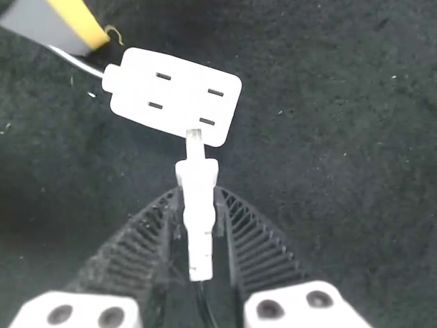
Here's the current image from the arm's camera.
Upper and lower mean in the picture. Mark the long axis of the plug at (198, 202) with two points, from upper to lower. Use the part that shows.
(193, 130) and (203, 280)

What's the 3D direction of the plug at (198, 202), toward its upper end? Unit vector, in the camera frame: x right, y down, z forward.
[-0.09, -0.95, 0.29]

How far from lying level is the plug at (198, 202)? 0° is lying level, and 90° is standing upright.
25 degrees

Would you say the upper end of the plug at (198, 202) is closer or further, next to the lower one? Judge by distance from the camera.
further

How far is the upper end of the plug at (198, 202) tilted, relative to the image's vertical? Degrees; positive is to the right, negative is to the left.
-4

